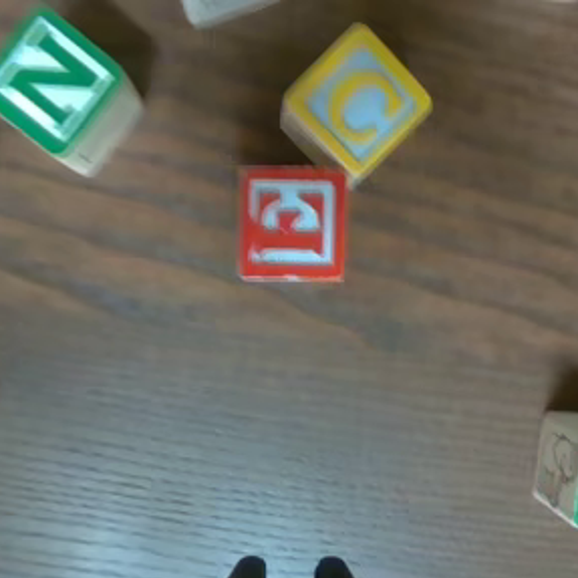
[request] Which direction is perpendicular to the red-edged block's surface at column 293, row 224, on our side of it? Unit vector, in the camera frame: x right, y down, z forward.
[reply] (0.05, -0.01, -1.00)
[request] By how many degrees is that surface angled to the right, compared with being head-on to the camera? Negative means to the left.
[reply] 3
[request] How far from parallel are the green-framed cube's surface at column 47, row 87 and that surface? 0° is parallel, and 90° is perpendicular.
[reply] 1°
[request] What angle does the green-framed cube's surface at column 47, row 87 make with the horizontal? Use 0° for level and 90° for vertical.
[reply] 0°
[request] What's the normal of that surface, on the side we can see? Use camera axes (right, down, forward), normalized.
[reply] (0.06, 0.01, -1.00)
